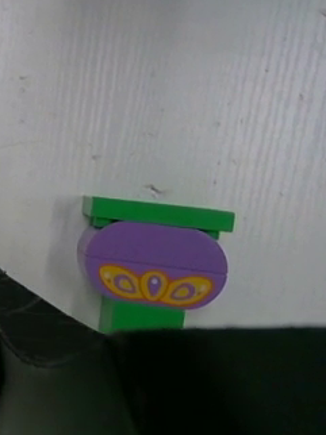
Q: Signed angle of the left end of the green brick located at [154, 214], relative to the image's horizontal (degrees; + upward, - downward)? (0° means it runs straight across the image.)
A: 6
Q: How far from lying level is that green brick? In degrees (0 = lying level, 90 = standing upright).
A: 1°.
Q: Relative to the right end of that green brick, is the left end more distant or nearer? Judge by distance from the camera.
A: Nearer.
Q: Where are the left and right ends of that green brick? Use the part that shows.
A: [82, 207] and [234, 222]
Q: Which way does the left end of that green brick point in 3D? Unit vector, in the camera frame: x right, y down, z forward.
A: x=-0.96, y=-0.10, z=-0.25
